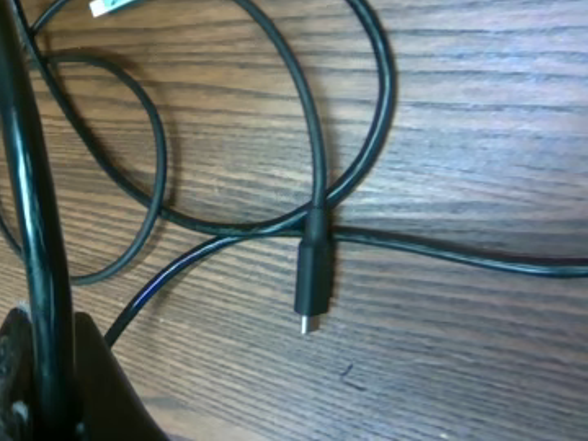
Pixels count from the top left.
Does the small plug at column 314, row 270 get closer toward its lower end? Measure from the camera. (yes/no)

no

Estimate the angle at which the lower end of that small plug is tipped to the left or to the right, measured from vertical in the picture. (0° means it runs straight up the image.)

6° to the left

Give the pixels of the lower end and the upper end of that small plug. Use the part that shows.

column 308, row 335 and column 321, row 208

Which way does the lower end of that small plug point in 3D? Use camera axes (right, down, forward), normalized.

[-0.11, 0.98, 0.16]

